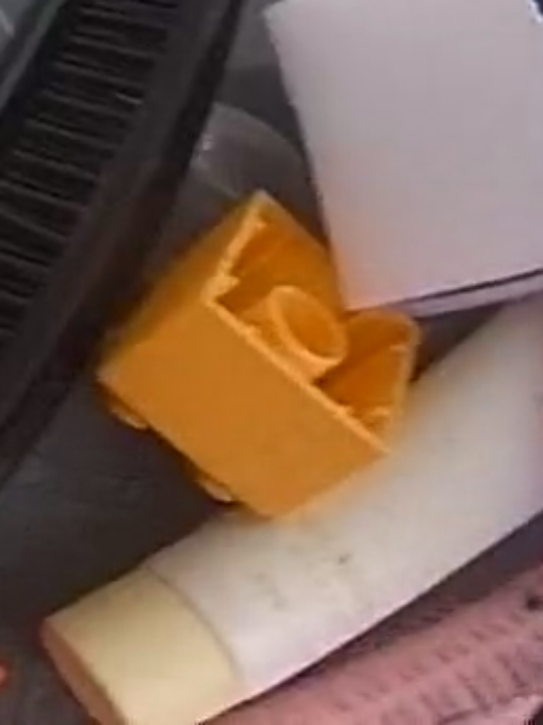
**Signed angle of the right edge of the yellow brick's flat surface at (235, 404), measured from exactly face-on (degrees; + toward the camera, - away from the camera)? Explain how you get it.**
Normal (right, down, forward): (-0.18, 0.52, -0.83)
Result: 14

